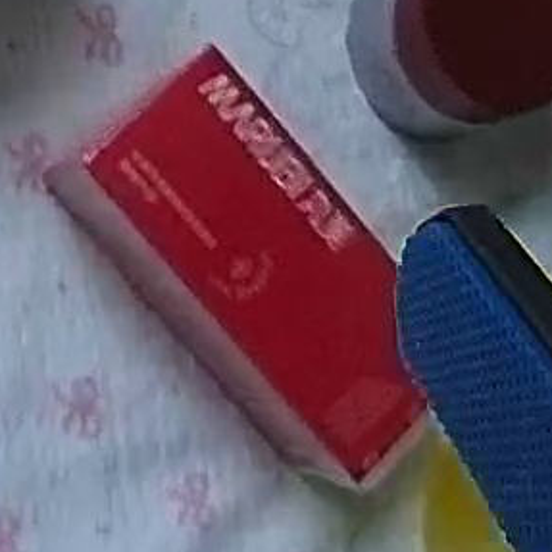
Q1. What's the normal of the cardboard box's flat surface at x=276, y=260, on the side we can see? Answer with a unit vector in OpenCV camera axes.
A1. (0.38, 0.00, -0.92)

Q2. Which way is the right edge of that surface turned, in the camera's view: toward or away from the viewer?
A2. away

